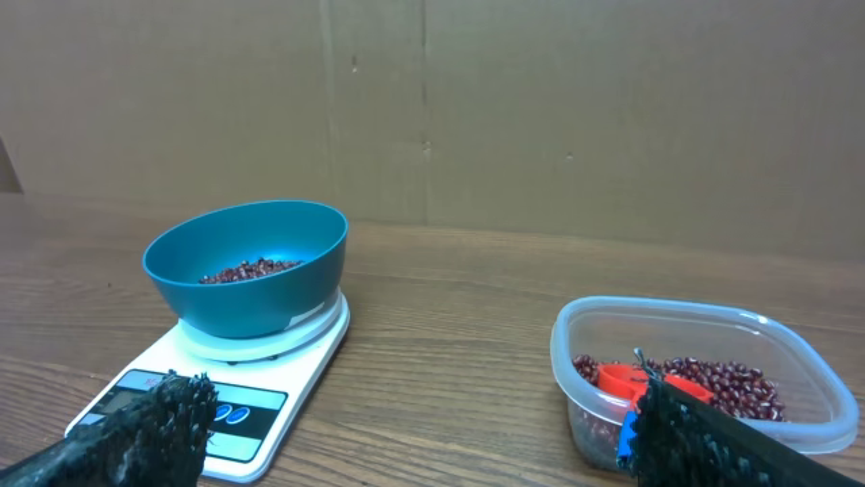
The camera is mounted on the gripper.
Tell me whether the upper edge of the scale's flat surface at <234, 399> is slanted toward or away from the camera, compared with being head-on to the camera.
away

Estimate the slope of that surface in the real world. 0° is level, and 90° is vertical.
6 degrees

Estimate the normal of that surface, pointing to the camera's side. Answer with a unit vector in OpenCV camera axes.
[-0.03, -0.86, -0.52]

